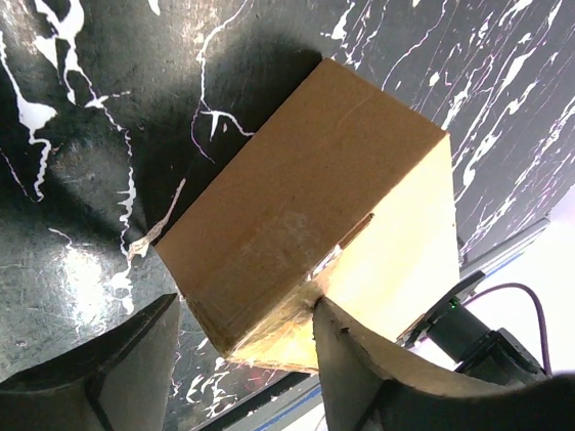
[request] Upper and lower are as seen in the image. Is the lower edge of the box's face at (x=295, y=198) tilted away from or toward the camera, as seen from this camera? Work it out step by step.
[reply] Normal (right, down, forward): (-0.36, -0.33, -0.87)
Result: toward
